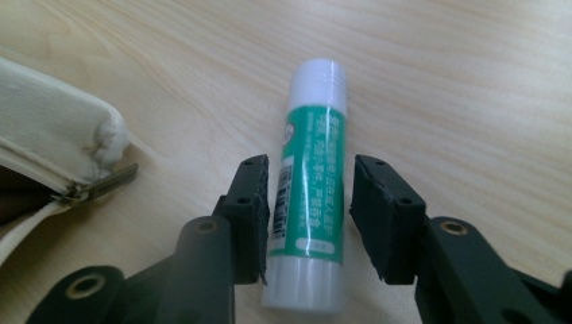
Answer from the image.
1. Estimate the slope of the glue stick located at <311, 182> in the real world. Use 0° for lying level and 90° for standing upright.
1°
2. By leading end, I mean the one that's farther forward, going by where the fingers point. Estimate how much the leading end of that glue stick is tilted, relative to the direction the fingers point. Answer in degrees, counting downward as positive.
-46
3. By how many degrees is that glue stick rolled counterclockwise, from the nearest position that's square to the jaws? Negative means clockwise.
-7
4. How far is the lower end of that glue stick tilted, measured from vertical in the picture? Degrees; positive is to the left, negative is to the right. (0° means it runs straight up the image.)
3
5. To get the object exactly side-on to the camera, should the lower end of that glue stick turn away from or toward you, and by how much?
Turn it away from me by 28°
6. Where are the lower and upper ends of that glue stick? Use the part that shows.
<304, 311> and <318, 59>
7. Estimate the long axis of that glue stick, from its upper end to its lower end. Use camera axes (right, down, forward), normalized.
x=-0.09, y=0.88, z=-0.46
